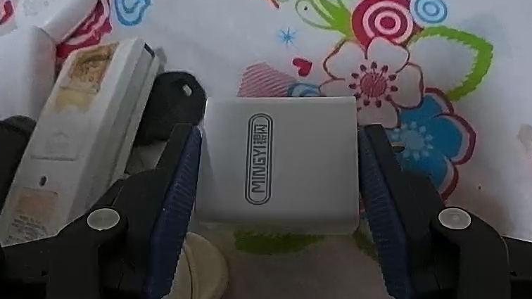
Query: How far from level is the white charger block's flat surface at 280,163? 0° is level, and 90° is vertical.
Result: 9°
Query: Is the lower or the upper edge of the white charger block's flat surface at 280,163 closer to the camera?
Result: The lower edge
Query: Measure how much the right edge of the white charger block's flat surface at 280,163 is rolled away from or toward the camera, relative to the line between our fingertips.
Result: Toward the camera by 4°
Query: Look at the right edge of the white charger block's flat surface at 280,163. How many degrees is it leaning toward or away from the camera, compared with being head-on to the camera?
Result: Toward the camera by 4°
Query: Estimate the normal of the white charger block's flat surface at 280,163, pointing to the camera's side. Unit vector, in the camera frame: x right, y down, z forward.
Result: [-0.09, -0.29, -0.95]
